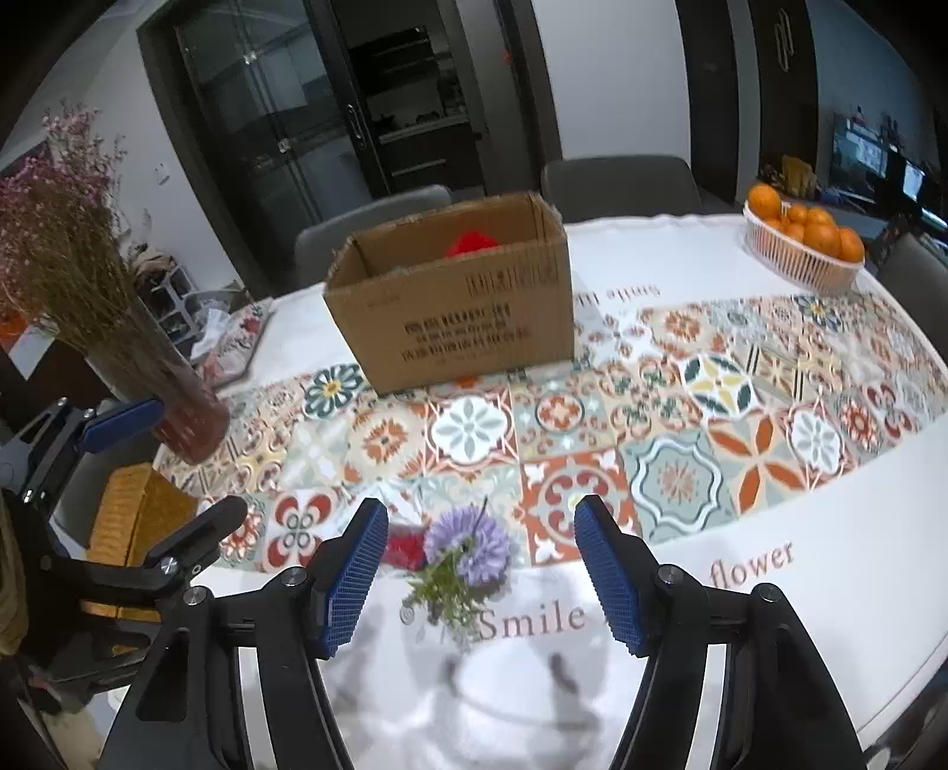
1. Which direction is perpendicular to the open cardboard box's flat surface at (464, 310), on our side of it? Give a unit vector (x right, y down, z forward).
x=0.05, y=0.73, z=-0.68
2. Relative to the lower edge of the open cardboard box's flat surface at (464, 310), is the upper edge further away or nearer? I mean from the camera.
Nearer
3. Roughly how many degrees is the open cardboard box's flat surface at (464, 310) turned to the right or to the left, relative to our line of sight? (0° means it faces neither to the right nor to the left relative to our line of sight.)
2 deg right
